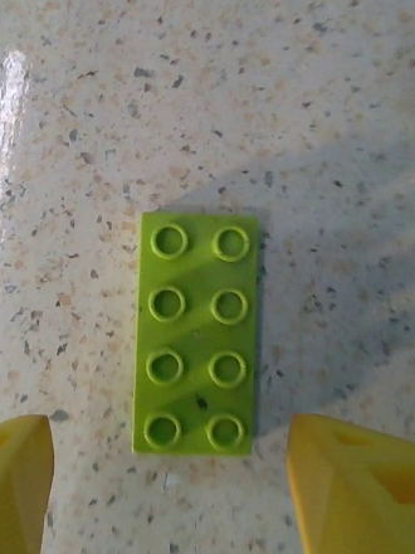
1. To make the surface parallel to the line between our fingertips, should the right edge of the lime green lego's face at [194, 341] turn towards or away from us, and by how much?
turn it 3° towards us
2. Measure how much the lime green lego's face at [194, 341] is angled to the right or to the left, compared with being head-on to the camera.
6° to the right
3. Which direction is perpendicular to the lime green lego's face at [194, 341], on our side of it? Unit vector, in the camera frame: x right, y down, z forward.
[0.13, 0.03, -0.99]
